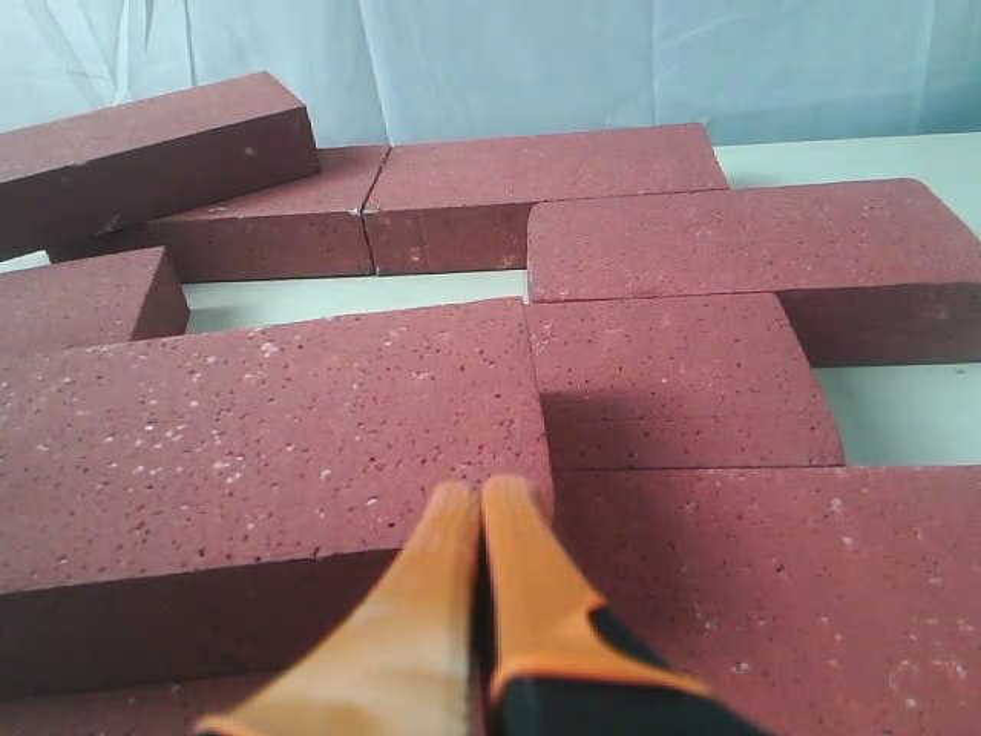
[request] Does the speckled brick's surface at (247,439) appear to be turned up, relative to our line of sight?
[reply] Yes
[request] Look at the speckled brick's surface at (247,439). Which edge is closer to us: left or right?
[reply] Right
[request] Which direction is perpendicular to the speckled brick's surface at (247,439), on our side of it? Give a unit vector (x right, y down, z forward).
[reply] (-0.10, -0.78, -0.62)
